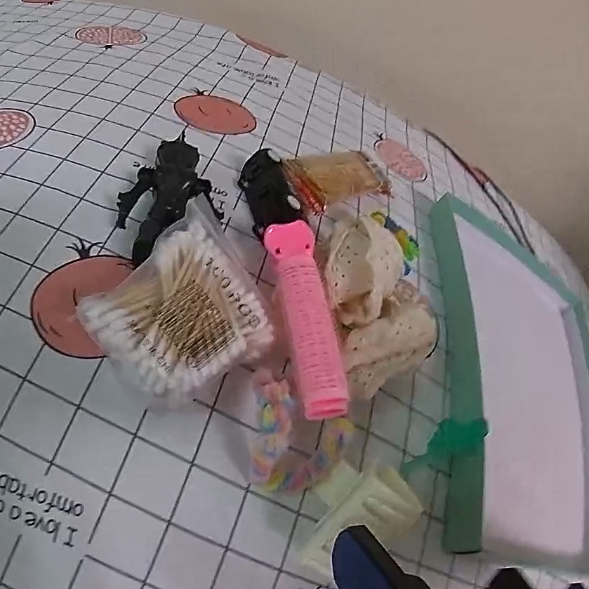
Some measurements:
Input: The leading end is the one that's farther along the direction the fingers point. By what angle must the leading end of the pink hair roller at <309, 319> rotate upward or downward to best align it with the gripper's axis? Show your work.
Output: Ends: upper <283, 222>; lower <329, 418>
Axis, lower to upper (right, down, forward): [-0.17, -0.78, 0.61]
Fingers: [-0.34, -0.02, 0.94]
Result: Turn it 50° downward.
